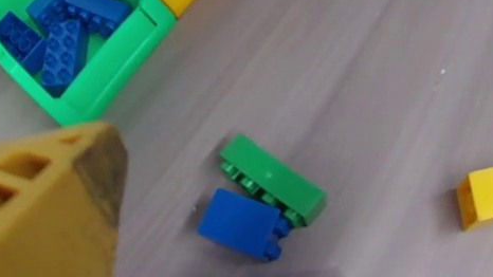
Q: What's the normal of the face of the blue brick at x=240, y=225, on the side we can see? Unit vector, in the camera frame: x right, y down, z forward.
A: (-0.18, -0.37, -0.91)
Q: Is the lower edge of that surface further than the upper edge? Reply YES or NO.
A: NO
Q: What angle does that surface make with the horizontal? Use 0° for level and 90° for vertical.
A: 1°
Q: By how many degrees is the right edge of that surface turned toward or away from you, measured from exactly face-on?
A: toward by 11°
